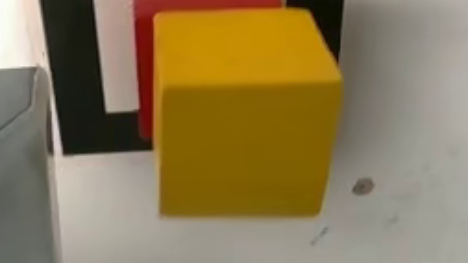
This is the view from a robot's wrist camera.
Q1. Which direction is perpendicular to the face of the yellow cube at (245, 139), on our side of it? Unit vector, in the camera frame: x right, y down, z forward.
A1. [0.12, 0.54, -0.83]

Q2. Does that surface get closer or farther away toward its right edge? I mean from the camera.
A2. farther away

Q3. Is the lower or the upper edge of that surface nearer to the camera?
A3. upper

